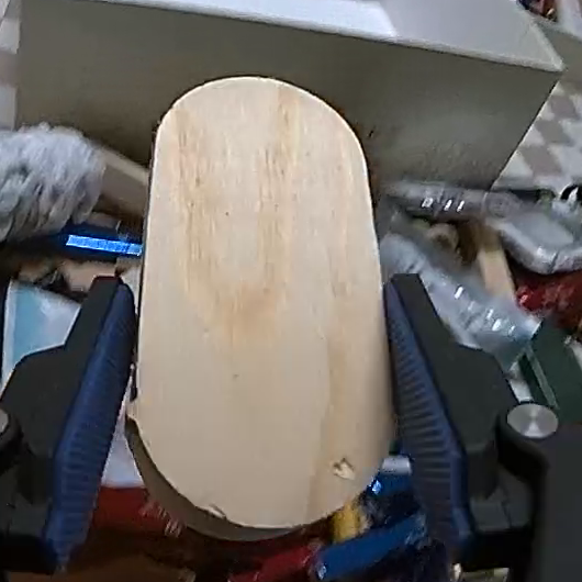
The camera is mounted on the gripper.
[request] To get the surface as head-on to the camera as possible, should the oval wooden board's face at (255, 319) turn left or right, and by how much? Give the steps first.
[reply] Normal (right, down, forward): (0.23, -0.38, -0.89)
Result: turn it 11° left
